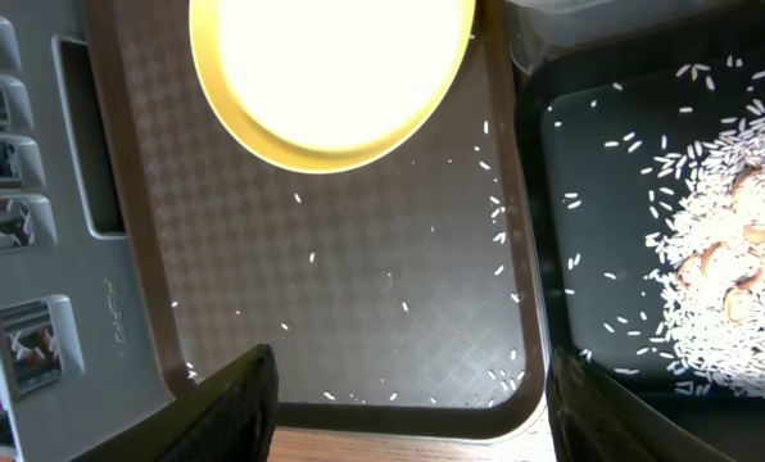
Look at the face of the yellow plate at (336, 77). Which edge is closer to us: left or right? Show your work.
Normal (right, down, forward): (-0.38, 0.14, -0.91)
Result: right
